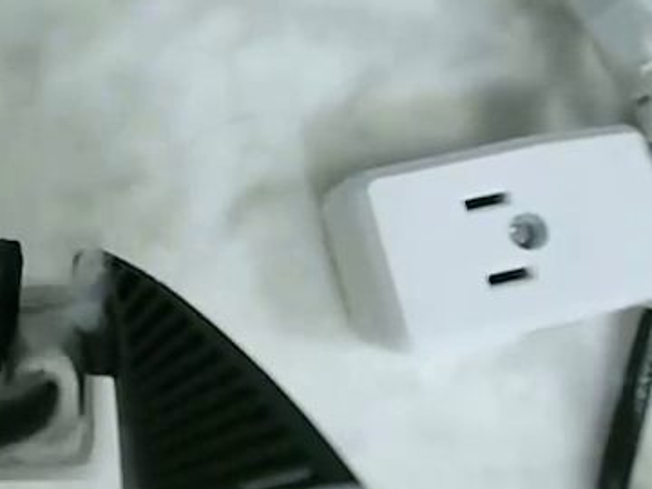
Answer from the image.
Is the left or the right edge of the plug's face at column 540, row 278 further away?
Right
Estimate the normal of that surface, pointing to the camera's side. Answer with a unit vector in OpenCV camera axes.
(0.22, -0.03, -0.98)
